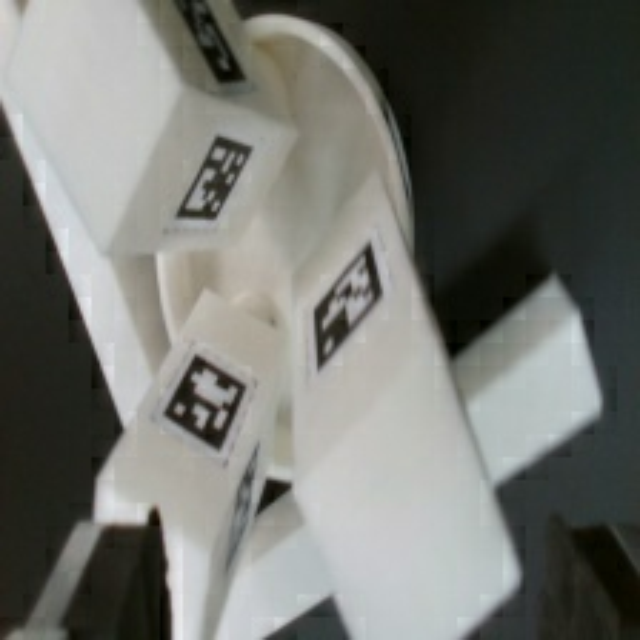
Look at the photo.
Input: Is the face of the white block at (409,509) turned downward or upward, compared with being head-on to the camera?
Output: downward
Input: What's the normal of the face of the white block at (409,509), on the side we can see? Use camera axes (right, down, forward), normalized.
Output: (-0.08, 0.24, -0.97)
